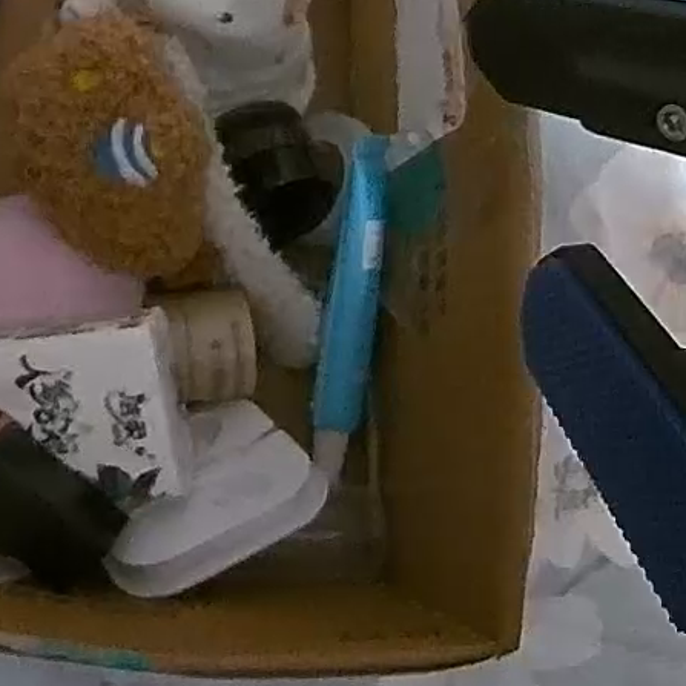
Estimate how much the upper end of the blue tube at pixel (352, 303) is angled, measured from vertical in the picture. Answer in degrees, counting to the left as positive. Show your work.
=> Ends: upper (371, 135); lower (327, 470)
Result: -7
